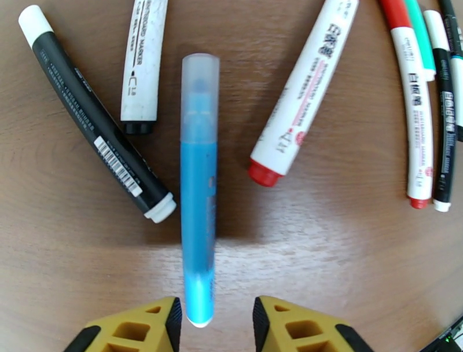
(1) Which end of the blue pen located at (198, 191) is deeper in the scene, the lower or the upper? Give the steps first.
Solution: Ends: lower (201, 327); upper (200, 53)
Axis, upper to lower (right, down, forward): x=-0.03, y=0.98, z=0.18
Result: the lower end
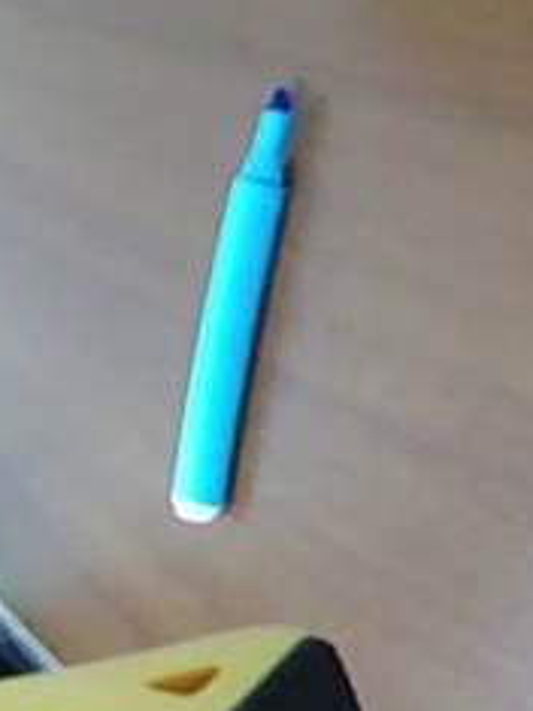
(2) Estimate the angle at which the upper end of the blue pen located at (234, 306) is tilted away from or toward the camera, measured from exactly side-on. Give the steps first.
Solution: Ends: upper (286, 89); lower (197, 524)
Axis, lower to upper (right, down, forward): x=0.23, y=-0.95, z=-0.19
Result: 10 degrees toward the camera
